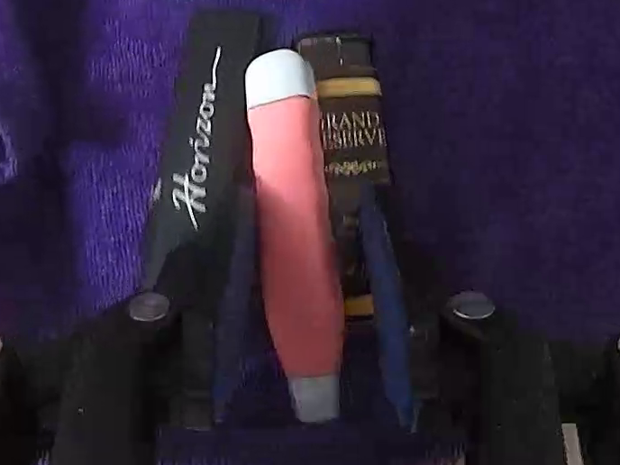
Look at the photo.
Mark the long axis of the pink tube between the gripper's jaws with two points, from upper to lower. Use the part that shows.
column 274, row 50 and column 319, row 422
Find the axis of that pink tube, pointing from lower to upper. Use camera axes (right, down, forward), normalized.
[-0.12, -0.99, 0.09]
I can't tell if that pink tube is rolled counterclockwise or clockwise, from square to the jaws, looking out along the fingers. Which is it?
Counterclockwise
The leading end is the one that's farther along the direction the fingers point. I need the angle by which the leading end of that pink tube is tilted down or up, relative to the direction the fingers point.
Up by 51°
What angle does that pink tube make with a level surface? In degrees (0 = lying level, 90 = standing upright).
2°
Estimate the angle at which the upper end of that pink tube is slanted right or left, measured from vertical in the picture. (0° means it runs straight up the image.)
Left by 7°
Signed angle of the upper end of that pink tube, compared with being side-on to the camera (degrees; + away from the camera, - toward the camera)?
6
